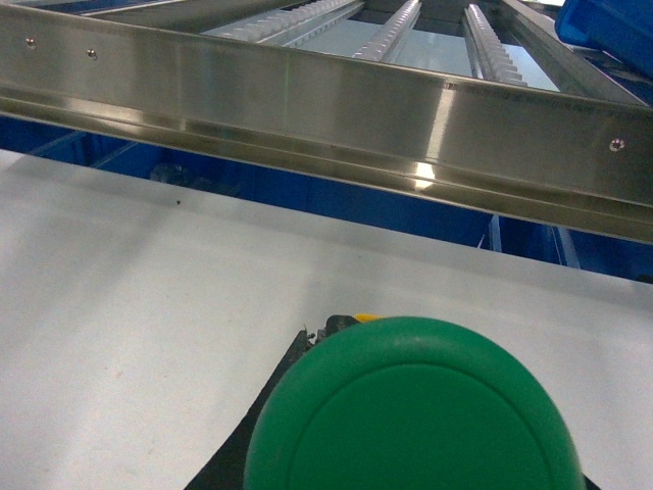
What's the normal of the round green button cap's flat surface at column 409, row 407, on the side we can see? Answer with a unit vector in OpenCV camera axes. (-0.09, -0.27, -0.96)
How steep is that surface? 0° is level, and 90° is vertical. 30 degrees
